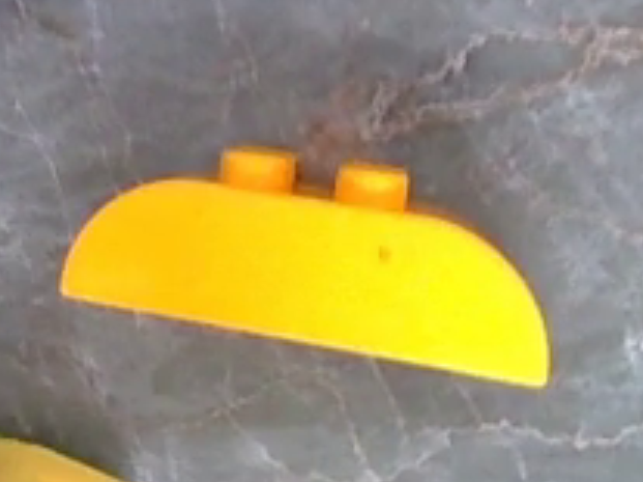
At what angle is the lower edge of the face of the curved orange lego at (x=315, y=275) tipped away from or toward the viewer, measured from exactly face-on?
7 degrees away
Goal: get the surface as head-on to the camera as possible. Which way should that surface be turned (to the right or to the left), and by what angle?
Turn it 4 degrees right
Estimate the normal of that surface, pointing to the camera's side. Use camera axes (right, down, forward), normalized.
x=-0.06, y=0.10, z=-0.99
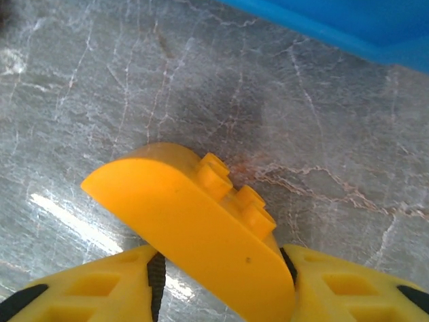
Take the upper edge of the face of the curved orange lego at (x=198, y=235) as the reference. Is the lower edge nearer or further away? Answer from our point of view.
Further away
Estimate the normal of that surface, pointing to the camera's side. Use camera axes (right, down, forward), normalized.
x=0.01, y=0.16, z=-0.99
